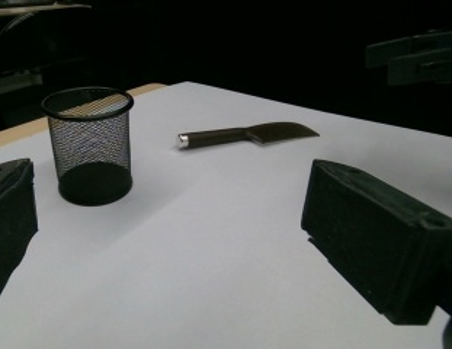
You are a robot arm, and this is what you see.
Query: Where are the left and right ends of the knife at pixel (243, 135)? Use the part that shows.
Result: (177, 141) and (318, 127)
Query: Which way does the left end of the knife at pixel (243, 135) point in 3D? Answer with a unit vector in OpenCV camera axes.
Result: (-0.85, 0.12, -0.51)
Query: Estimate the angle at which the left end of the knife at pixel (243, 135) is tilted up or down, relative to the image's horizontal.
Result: Down by 6 degrees.
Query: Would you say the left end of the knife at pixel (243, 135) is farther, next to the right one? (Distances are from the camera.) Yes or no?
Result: No.
